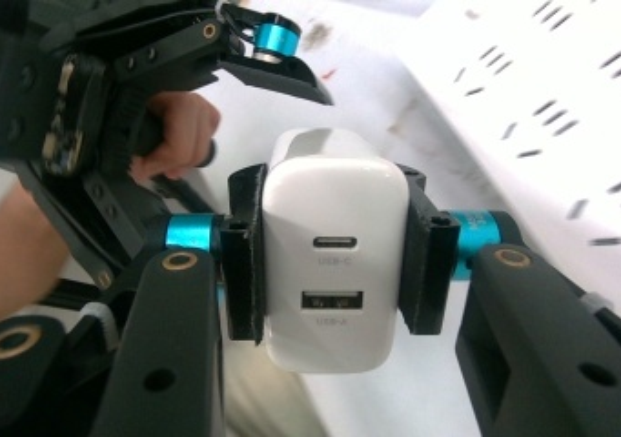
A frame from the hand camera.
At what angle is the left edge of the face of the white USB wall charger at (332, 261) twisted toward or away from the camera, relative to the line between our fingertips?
away by 1 degree
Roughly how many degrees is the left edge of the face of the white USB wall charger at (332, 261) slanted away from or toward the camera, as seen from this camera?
toward by 6 degrees
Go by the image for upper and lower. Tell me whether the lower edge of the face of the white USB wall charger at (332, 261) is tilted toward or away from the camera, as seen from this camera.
away
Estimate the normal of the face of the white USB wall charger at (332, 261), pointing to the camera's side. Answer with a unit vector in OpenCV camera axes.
[0.04, 0.29, -0.96]
